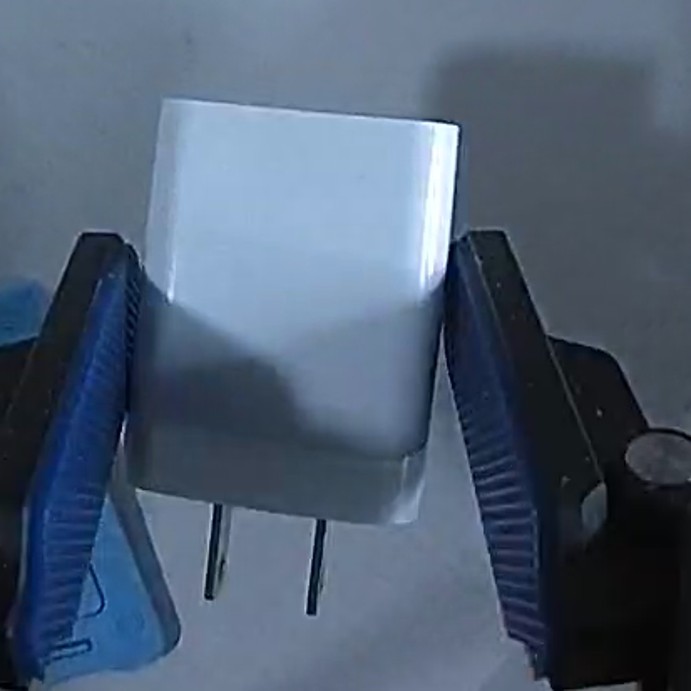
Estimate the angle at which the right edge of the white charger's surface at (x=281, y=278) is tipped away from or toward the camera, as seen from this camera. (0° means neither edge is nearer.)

toward by 5°

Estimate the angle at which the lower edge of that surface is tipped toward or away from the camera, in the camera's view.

away by 1°

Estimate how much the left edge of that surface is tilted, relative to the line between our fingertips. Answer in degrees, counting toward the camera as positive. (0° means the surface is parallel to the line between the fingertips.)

-5

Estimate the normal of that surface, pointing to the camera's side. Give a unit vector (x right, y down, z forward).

(-0.02, 0.09, -1.00)

